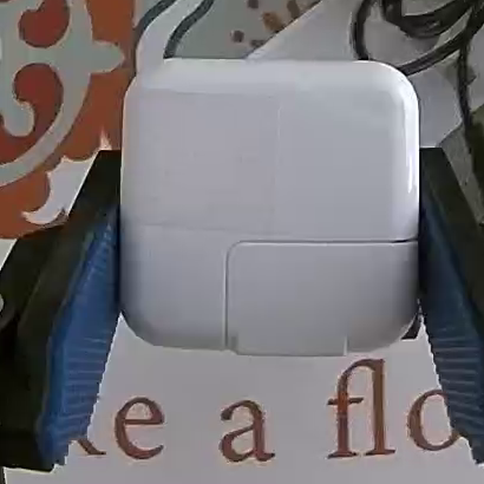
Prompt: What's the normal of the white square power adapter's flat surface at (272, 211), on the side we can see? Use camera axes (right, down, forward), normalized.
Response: (-0.04, 0.12, -0.99)

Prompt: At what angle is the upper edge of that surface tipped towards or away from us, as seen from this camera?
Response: Towards us by 4°

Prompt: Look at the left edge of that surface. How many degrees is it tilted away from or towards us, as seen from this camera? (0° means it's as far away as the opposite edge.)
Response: 0°

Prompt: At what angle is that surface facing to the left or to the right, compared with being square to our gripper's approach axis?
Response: To the left by 1°

